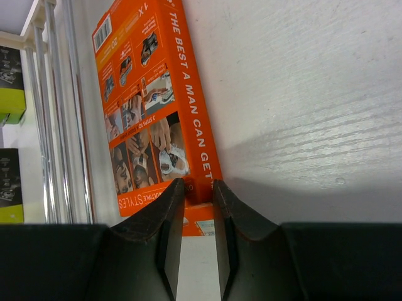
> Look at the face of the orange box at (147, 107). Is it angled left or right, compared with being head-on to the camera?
left
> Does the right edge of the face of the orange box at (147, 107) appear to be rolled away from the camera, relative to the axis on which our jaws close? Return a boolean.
false
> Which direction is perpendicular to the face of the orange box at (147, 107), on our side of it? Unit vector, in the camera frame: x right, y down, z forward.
[-0.66, 0.03, -0.75]
